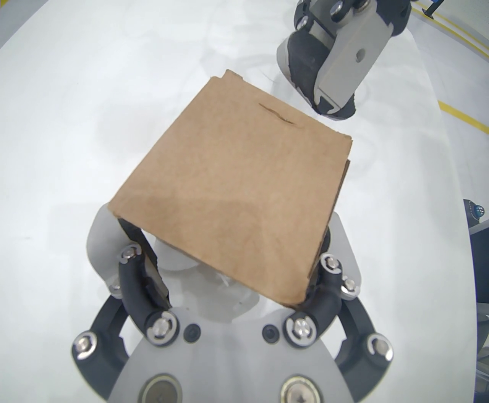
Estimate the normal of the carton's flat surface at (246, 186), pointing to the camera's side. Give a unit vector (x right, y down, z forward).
(0.19, -0.33, -0.92)

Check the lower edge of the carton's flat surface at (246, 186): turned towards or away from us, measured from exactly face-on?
towards us

